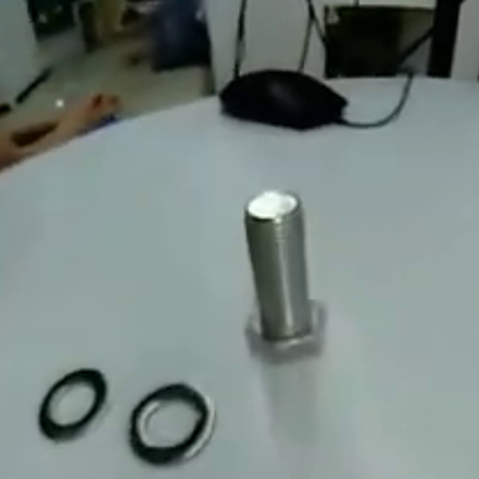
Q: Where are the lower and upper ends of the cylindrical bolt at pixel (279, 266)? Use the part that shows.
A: (287, 342) and (271, 191)
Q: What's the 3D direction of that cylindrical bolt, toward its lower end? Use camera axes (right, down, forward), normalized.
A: [0.15, 0.82, 0.55]
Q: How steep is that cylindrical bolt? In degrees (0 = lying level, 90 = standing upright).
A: 88 degrees.
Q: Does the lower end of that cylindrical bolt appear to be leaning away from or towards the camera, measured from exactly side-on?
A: Away from the camera.
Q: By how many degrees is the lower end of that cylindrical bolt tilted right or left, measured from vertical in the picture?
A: 6 degrees right.
